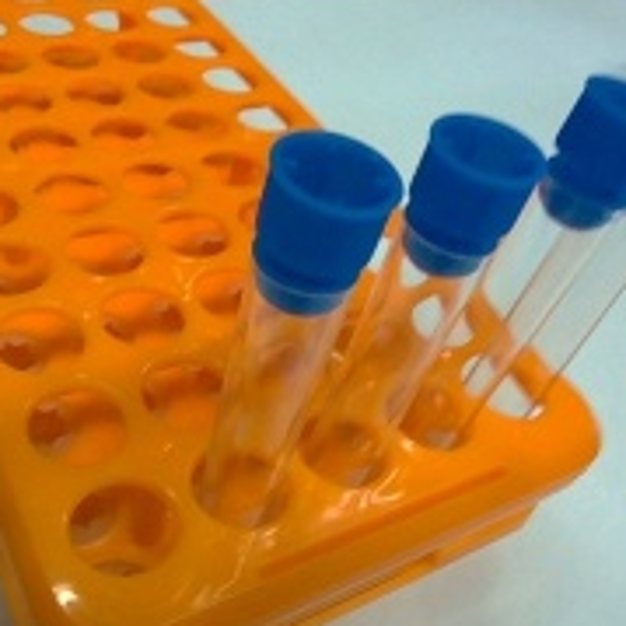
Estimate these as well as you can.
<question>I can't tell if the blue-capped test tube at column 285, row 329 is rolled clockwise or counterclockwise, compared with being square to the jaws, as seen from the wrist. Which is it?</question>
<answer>Clockwise.</answer>
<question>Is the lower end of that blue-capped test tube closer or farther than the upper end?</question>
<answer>Farther.</answer>
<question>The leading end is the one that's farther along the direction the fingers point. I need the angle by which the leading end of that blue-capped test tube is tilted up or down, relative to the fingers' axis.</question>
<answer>60 degrees down.</answer>
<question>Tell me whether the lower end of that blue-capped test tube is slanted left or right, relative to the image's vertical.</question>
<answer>Left.</answer>
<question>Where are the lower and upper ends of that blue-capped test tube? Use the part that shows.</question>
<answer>column 226, row 522 and column 344, row 136</answer>
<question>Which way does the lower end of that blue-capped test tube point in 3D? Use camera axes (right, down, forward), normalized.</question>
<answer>x=-0.23, y=0.67, z=0.71</answer>
